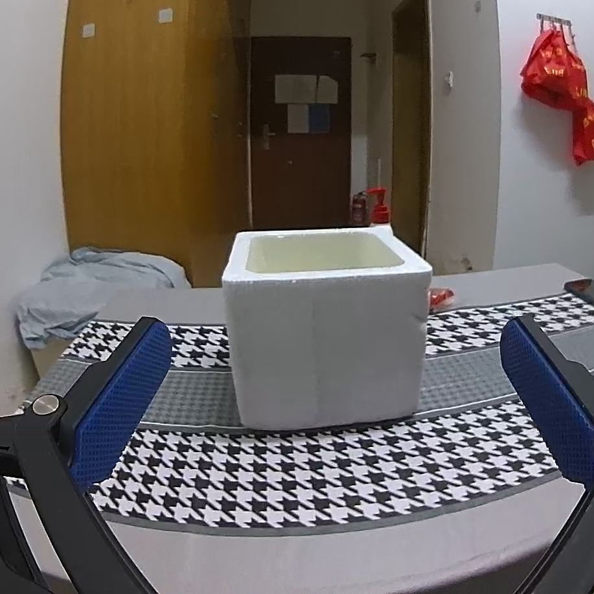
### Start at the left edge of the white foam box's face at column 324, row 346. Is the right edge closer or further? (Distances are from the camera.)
further

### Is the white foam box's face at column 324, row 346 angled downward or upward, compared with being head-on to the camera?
down

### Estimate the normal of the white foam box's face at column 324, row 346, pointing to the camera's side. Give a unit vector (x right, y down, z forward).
(0.07, 0.38, -0.92)

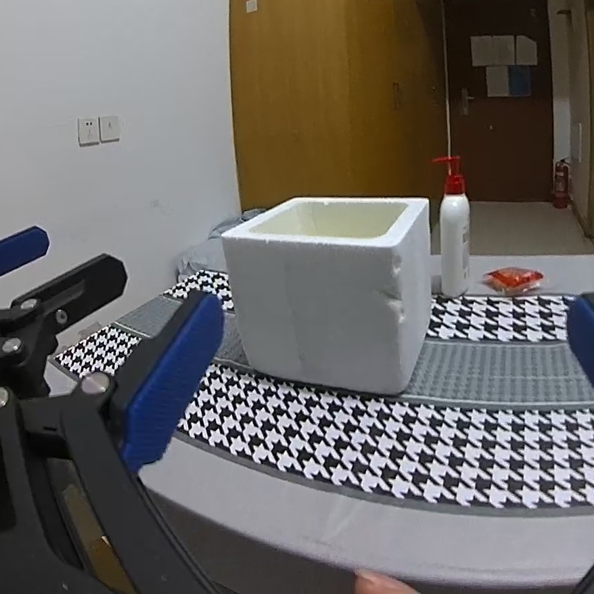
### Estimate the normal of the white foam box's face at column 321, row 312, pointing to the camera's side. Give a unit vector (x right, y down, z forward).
(-0.43, 0.43, -0.79)

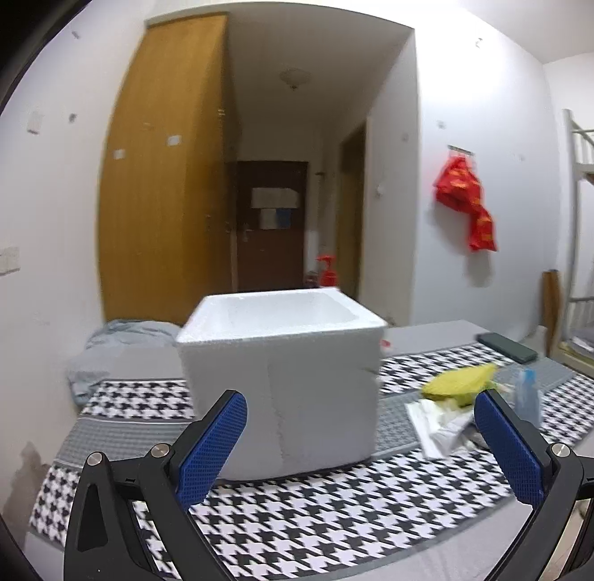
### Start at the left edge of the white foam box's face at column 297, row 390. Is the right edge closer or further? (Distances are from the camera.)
further

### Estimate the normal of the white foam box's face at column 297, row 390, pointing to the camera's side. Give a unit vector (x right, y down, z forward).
(0.17, 0.19, -0.97)

